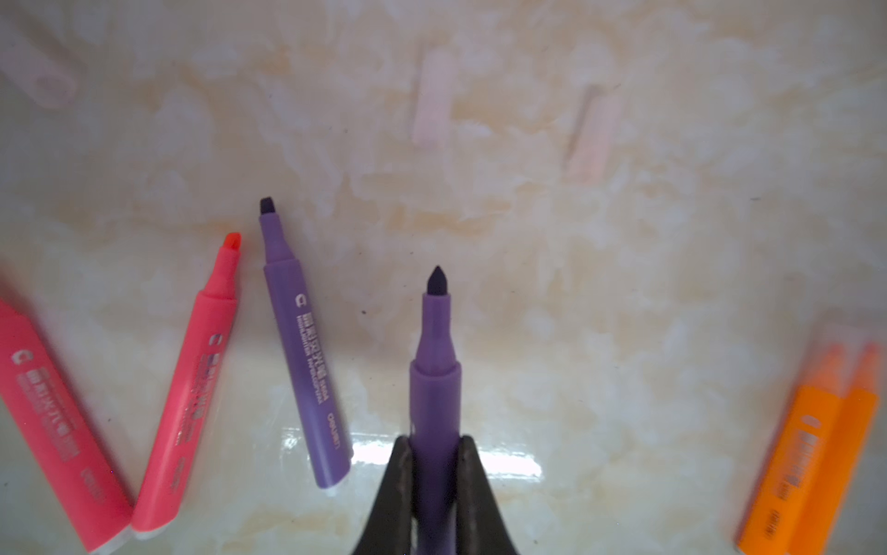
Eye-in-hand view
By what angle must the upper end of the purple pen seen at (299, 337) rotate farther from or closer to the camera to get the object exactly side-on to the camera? turn it 7° farther from the camera
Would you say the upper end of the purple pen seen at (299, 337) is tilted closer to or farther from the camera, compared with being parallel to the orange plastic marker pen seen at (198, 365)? farther
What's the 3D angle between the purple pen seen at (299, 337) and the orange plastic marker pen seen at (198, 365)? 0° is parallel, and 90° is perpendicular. 31°
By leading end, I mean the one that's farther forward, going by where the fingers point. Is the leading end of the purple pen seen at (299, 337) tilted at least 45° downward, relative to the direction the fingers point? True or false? false
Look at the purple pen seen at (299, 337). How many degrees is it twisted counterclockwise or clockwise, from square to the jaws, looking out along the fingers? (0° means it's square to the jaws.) 15° CCW
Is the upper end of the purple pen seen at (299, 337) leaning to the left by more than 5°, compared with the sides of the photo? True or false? true
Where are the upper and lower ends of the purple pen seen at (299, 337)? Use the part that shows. (262, 198) and (337, 483)
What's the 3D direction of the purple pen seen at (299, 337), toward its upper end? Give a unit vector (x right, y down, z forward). [-0.25, -0.97, -0.06]
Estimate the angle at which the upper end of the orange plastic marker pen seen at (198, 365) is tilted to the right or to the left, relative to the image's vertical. 16° right
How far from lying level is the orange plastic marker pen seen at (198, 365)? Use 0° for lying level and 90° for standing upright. 2°
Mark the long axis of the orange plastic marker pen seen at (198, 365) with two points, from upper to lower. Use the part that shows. (237, 233) and (147, 538)
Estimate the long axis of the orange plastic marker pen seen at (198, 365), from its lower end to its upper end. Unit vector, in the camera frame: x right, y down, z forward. [0.29, -0.96, 0.03]
